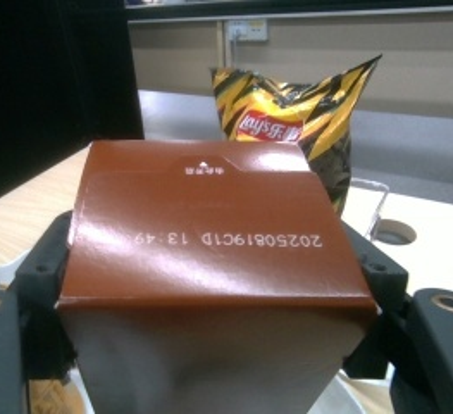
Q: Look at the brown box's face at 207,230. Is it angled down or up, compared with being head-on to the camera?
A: up
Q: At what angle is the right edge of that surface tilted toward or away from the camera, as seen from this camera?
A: away from the camera by 7°
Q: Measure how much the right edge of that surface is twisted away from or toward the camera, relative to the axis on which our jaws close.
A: 0°
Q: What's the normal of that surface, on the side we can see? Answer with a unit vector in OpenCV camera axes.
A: (0.12, -0.72, -0.69)
